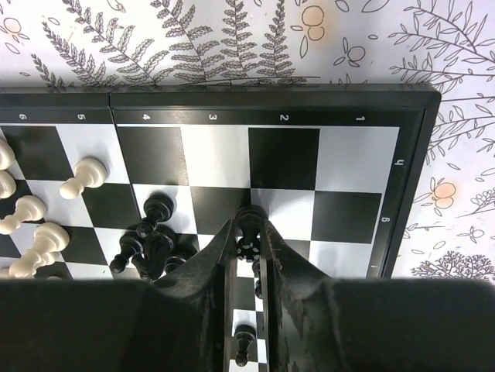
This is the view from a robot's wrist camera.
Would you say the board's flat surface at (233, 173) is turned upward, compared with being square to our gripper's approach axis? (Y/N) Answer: Y
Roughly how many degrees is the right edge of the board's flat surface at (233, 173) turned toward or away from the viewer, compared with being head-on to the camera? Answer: 12 degrees toward.
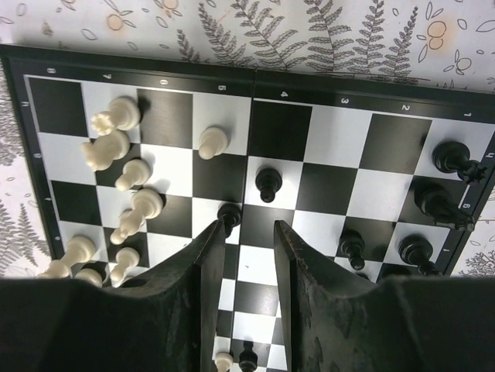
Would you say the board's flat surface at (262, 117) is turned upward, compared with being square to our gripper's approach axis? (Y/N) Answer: Y
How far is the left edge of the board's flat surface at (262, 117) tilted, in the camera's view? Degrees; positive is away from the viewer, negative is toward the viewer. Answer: 3
